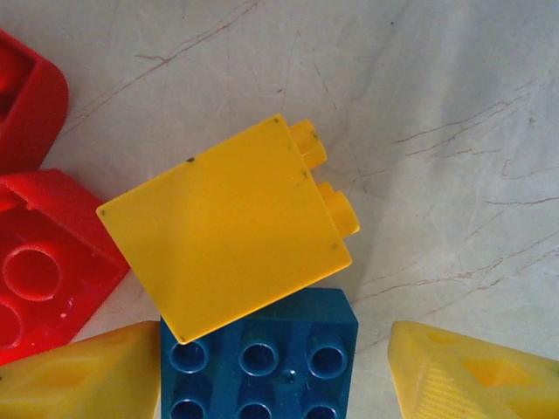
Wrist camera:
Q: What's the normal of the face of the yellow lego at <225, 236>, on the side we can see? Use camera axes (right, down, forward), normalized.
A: (0.04, 0.20, -0.98)
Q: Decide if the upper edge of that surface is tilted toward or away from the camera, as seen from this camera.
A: toward the camera
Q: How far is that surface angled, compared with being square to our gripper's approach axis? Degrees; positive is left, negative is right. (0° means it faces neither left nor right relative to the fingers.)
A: -2
